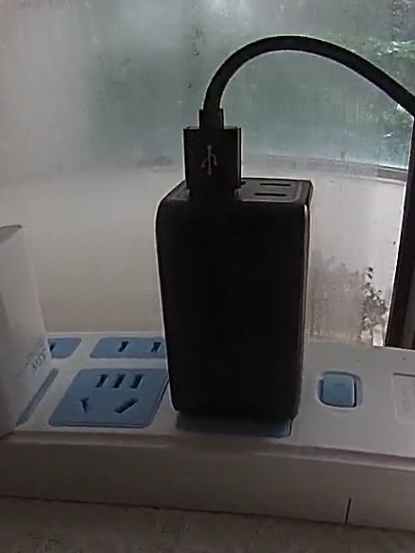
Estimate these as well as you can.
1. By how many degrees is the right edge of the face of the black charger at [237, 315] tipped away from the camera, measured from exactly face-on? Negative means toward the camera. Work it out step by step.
Normal (right, down, forward): x=-0.17, y=0.36, z=-0.92
Result: -8
